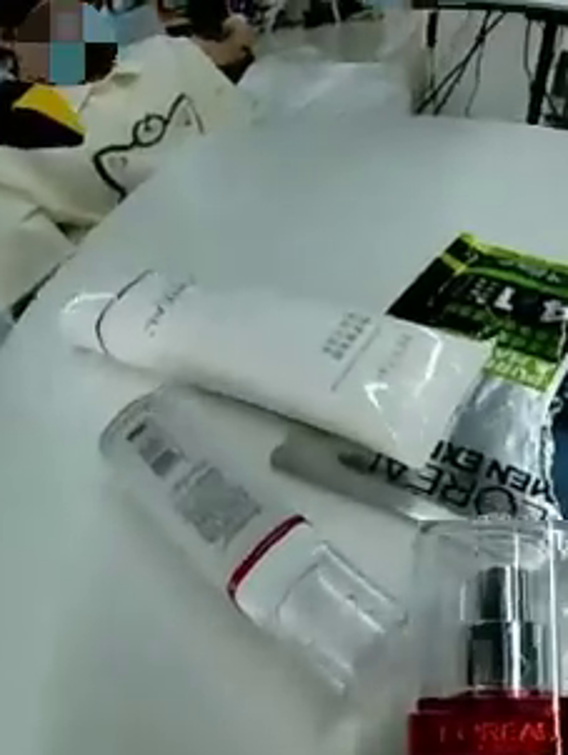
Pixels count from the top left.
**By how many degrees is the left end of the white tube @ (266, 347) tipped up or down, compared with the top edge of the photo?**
Up by 14 deg

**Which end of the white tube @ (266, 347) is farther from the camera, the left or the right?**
The left end

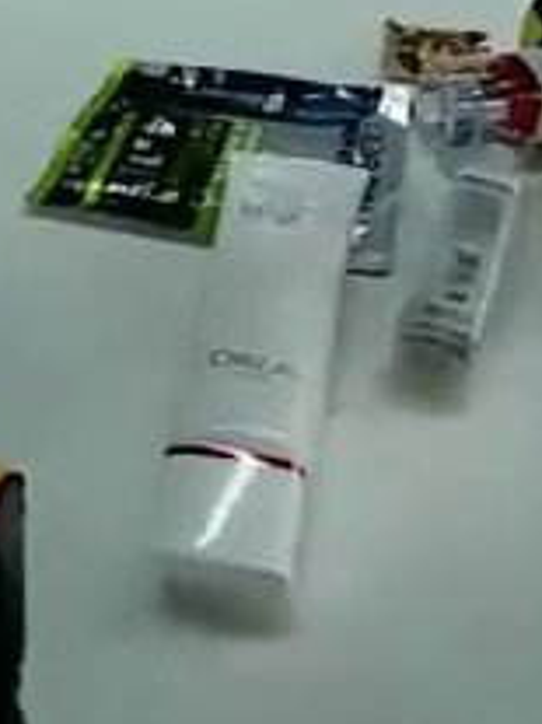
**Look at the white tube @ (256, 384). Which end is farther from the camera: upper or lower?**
The upper end

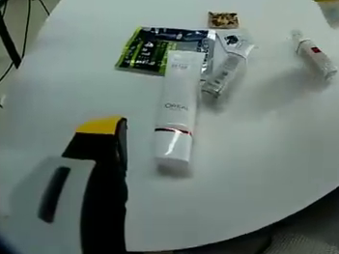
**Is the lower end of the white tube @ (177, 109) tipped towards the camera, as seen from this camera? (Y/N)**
Y

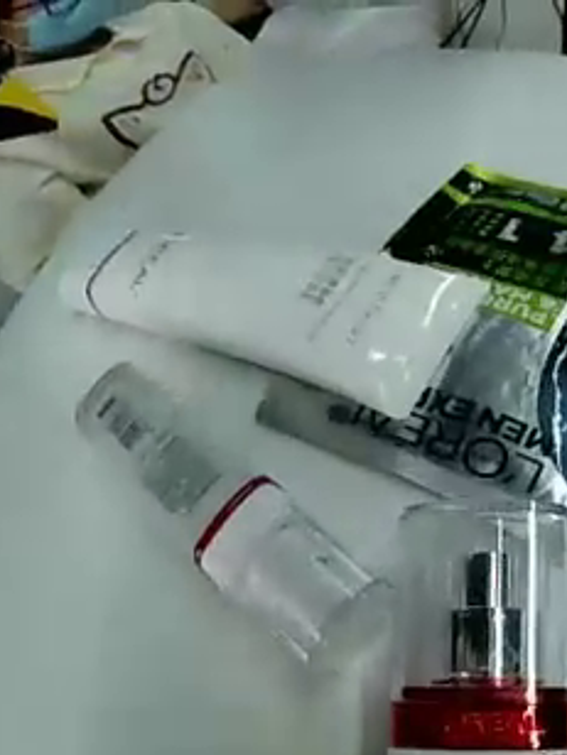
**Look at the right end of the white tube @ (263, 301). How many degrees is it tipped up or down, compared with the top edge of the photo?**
Down by 12 deg

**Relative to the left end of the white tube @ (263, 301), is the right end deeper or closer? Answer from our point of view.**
Closer

